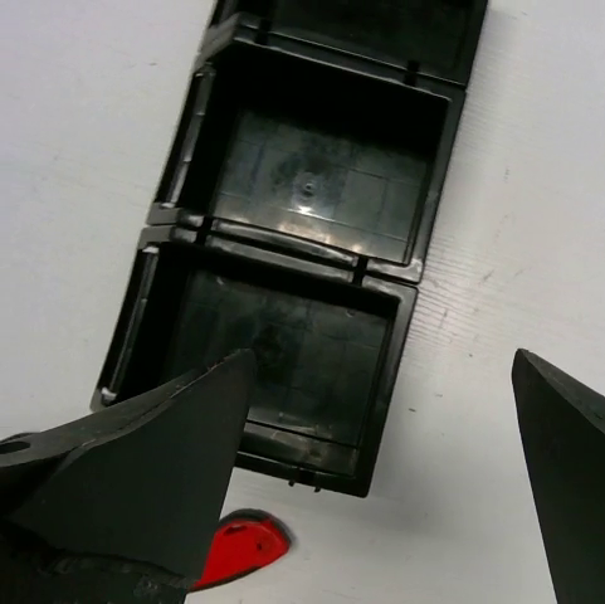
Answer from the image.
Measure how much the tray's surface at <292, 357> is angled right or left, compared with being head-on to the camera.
left by 8 degrees
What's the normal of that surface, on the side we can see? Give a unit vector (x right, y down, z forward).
x=-0.13, y=-0.09, z=-0.99
